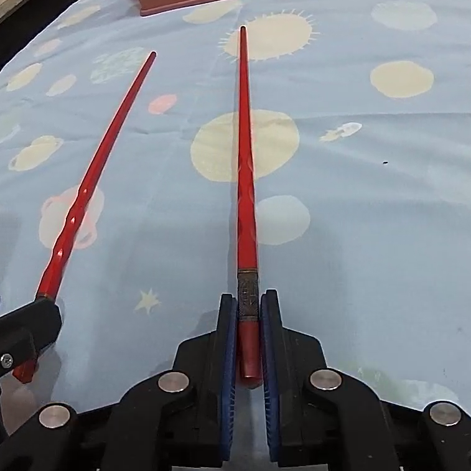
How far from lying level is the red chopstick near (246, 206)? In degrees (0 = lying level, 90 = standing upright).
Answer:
2°
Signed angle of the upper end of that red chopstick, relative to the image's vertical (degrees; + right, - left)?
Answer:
-1
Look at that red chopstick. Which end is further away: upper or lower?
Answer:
upper
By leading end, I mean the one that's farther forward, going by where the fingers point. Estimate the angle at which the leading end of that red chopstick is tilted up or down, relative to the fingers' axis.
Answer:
34° up
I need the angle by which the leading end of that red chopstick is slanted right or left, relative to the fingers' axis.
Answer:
2° left
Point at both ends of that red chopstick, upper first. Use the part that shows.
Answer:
(241, 26) and (251, 386)
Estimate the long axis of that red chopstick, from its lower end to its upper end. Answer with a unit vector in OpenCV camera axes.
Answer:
x=0.00, y=-0.80, z=0.61
